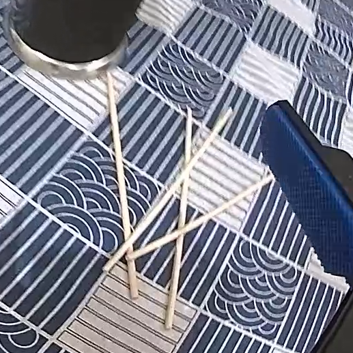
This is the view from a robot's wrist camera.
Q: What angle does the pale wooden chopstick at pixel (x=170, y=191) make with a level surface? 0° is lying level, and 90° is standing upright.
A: 1 degree
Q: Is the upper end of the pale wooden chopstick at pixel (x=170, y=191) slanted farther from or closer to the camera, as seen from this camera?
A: farther from the camera
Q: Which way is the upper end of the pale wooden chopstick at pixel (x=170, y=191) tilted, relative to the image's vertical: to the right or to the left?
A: to the right
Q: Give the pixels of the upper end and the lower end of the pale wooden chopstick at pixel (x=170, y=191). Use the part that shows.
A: (x=230, y=107) and (x=104, y=270)
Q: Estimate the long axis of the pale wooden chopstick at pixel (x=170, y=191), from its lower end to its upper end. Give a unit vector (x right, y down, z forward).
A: (0.49, -0.67, 0.56)
